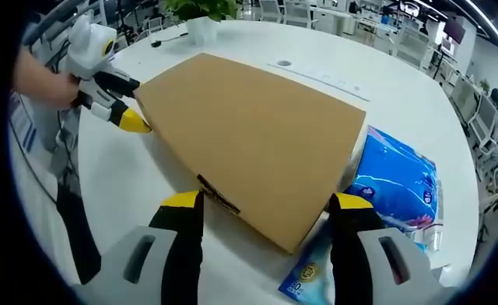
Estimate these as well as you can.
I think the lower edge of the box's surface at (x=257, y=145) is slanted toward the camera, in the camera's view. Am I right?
yes
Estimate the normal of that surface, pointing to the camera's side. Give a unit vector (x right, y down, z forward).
[-0.13, -0.55, -0.83]
